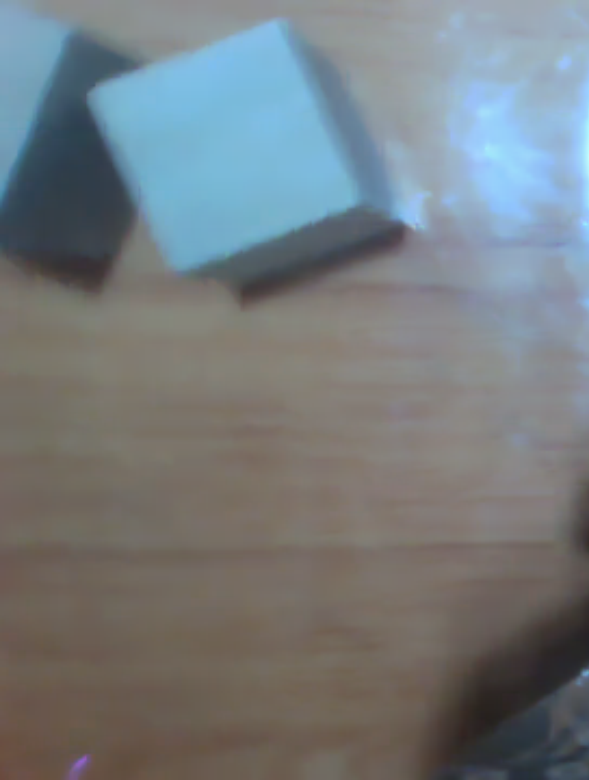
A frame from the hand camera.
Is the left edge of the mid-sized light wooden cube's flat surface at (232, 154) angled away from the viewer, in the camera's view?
Yes.
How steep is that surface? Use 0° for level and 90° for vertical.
3 degrees.
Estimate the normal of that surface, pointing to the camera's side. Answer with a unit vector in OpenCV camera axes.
(-0.31, 0.12, -0.94)
